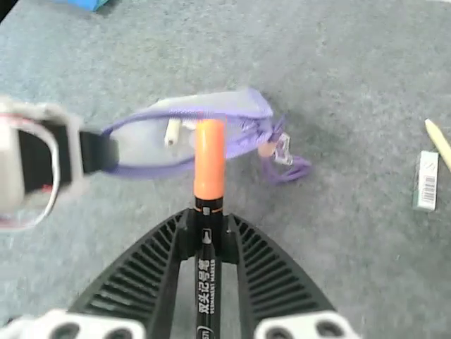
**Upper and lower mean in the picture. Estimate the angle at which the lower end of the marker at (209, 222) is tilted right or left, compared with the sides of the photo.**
1° left

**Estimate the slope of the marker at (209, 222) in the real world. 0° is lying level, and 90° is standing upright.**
21°

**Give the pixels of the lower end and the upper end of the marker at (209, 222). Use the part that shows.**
(206, 338) and (211, 119)

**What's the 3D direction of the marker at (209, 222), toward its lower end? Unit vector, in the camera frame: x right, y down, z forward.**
x=-0.02, y=1.00, z=0.02

